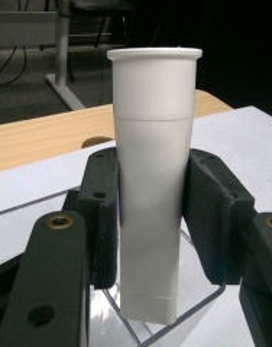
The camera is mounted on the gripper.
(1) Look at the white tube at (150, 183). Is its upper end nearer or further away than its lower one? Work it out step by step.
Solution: Ends: upper (153, 48); lower (146, 322)
Axis, lower to upper (right, down, forward): x=0.01, y=-0.96, z=-0.29
Result: Nearer
